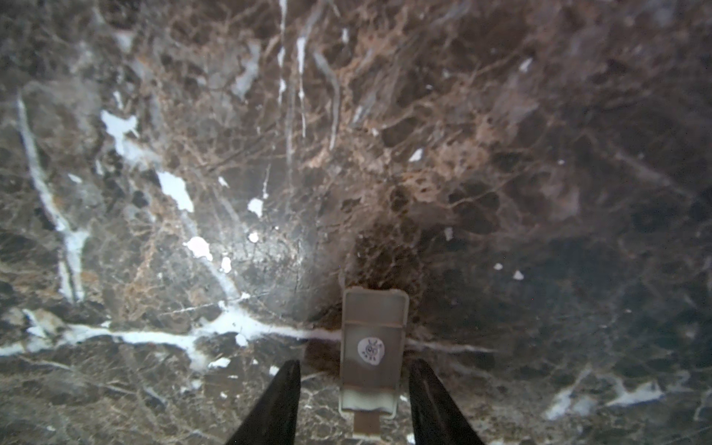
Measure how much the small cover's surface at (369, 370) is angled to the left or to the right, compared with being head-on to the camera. 1 degree to the left
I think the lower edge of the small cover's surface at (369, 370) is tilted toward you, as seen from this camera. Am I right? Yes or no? no
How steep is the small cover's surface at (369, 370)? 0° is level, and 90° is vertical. 5 degrees
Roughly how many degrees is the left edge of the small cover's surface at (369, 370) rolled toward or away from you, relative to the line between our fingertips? 4 degrees away from me
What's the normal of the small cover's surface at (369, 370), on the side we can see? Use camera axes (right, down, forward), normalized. x=-0.05, y=0.17, z=-0.98
